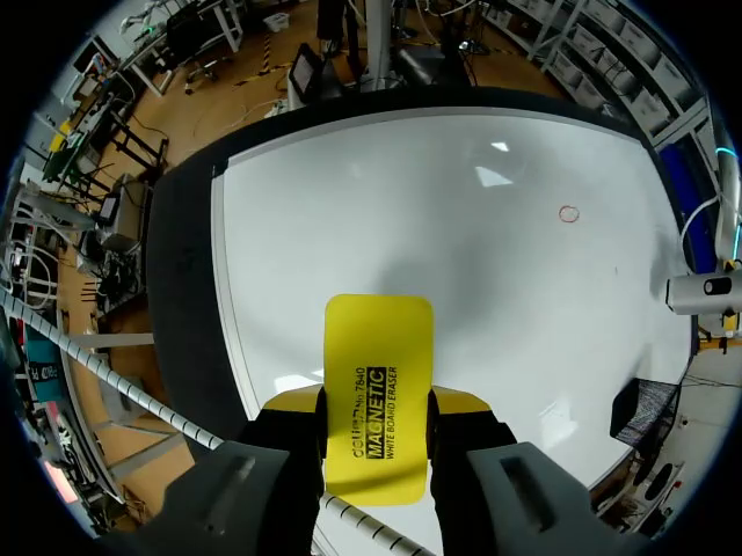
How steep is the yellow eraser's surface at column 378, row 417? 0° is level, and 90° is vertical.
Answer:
5°.
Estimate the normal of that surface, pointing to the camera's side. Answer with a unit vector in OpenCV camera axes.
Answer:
[-0.02, -0.24, -0.97]
